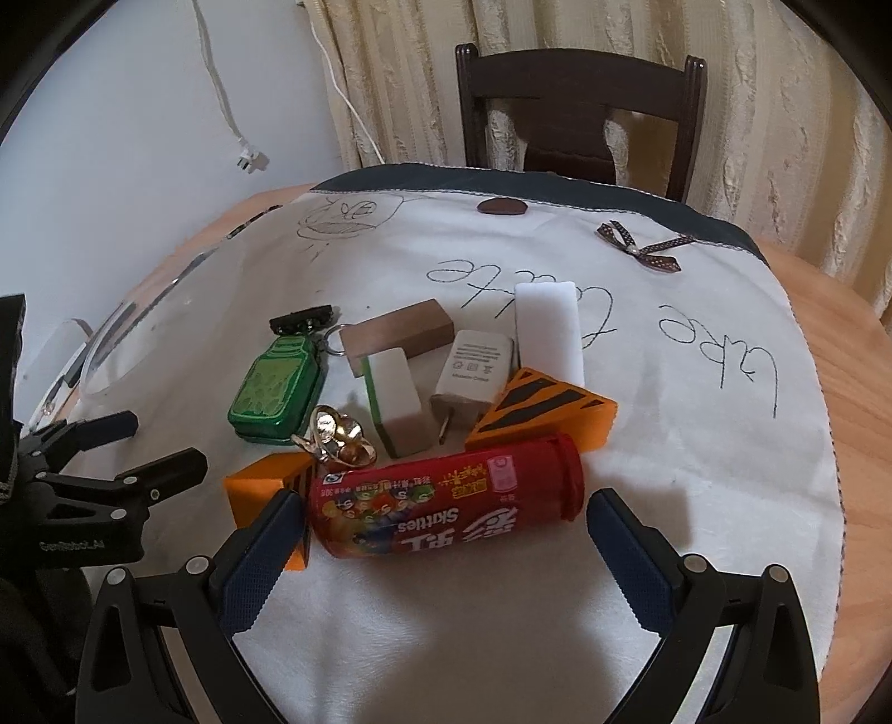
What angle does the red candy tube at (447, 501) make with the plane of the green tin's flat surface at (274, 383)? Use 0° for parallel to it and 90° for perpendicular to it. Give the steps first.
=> Ends: right (581, 468); left (310, 522)
Axis, left to right (right, down, forward): [0.98, -0.20, 0.04]
Other normal: [-0.09, -0.70, -0.71]
Result: 1°
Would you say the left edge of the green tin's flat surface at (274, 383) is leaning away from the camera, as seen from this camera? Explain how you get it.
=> Normal (right, down, forward): [-0.09, -0.70, -0.71]
Result: yes
